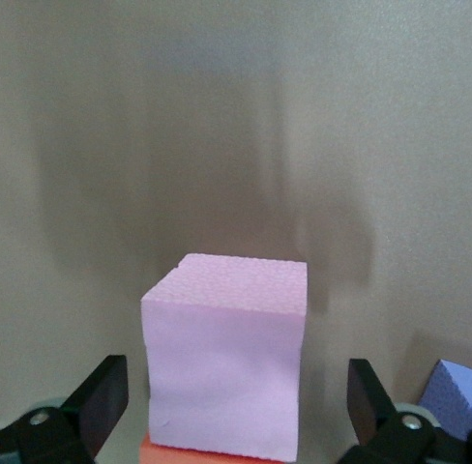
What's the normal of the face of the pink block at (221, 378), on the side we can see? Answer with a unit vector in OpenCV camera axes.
[-0.15, 0.23, -0.96]
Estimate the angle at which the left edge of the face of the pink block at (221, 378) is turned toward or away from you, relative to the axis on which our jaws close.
Away from me by 5 deg.
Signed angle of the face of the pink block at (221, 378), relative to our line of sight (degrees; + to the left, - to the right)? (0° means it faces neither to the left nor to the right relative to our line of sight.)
12
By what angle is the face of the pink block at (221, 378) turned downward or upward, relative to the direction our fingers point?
Downward by 9 deg.
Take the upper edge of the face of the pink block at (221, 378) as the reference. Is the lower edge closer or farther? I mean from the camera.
Farther.
